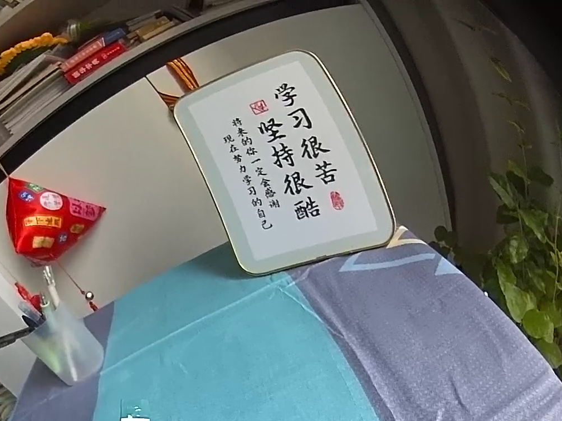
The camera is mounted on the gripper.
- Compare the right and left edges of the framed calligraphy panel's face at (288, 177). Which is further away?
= Left
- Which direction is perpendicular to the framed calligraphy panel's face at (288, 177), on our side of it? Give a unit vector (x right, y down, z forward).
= (-0.17, -0.03, -0.99)
